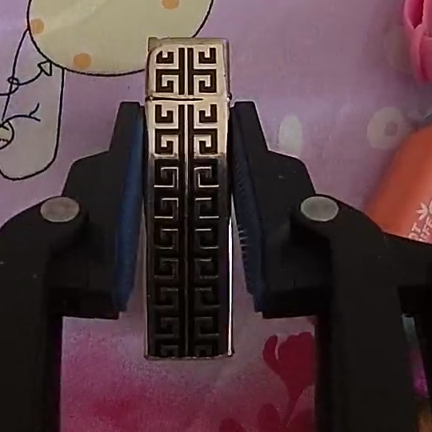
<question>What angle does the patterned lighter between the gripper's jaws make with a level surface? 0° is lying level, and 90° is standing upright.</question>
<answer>4 degrees</answer>
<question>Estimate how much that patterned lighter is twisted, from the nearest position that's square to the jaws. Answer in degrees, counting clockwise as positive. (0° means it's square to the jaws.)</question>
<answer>-2</answer>
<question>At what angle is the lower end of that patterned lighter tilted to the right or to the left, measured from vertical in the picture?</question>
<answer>1 degree right</answer>
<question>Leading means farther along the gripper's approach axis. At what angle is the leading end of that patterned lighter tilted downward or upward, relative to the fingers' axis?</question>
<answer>49 degrees up</answer>
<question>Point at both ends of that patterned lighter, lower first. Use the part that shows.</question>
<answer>(192, 358) and (183, 38)</answer>
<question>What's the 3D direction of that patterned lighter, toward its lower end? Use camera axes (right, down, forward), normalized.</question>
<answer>x=0.04, y=1.00, z=0.01</answer>
